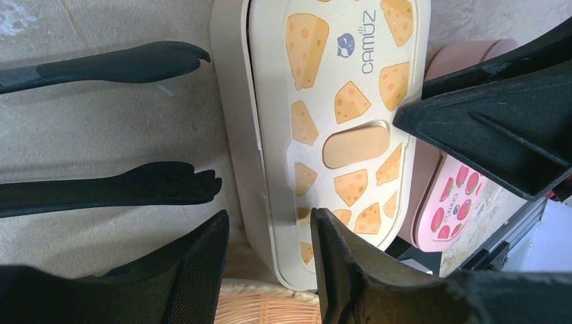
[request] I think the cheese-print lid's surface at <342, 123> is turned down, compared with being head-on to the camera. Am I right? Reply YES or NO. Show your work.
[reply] Normal (right, down, forward): [0.48, 0.33, -0.81]
Result: YES
